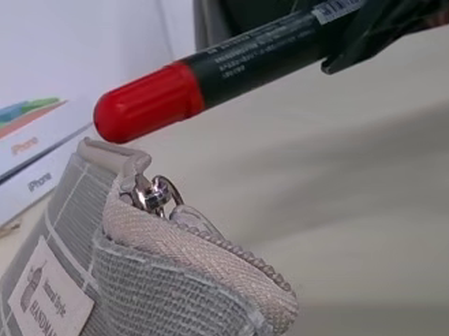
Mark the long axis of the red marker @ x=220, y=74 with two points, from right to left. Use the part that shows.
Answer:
x=365, y=11 and x=96, y=127
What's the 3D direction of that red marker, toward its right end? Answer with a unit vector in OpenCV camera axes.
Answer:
[0.81, -0.36, 0.47]
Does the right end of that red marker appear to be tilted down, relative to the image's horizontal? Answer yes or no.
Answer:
No
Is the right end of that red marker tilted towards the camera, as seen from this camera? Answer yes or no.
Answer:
No
